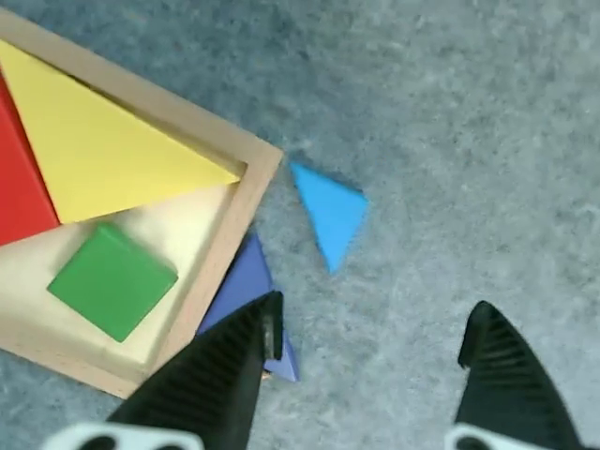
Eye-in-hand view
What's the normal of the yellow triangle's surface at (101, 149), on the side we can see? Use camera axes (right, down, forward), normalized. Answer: [0.03, 0.16, -0.99]
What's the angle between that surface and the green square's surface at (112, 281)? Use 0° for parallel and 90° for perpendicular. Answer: 1 deg
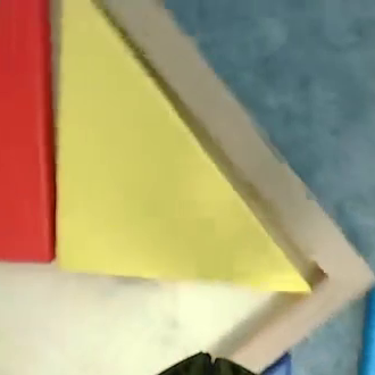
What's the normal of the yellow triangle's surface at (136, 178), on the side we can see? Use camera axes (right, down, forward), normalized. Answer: [-0.05, 0.15, -0.99]
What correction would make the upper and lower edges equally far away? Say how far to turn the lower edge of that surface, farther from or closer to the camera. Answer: turn it closer to the camera by 8 deg
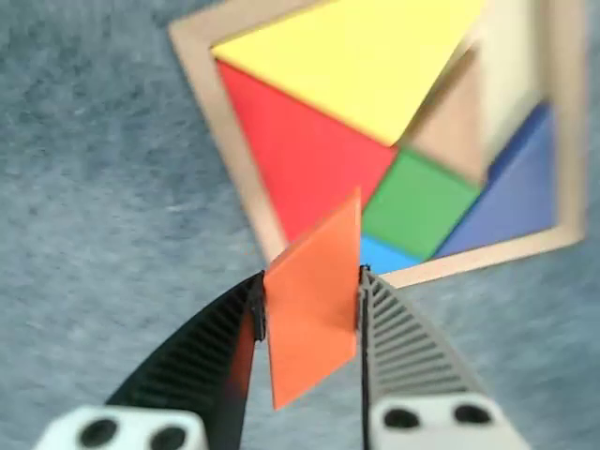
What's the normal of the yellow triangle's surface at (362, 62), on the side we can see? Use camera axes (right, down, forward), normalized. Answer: [-0.08, 0.45, -0.89]
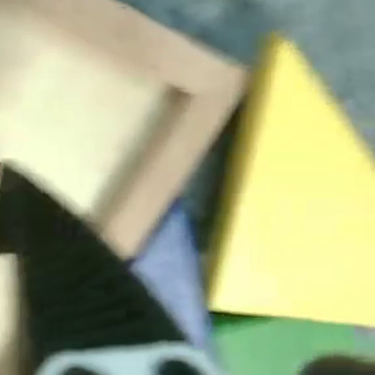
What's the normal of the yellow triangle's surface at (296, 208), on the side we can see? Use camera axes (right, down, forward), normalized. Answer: [0.25, 0.44, -0.86]
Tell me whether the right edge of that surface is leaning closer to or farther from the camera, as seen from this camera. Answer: farther from the camera
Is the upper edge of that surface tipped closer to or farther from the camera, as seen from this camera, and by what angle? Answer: closer to the camera by 30 deg
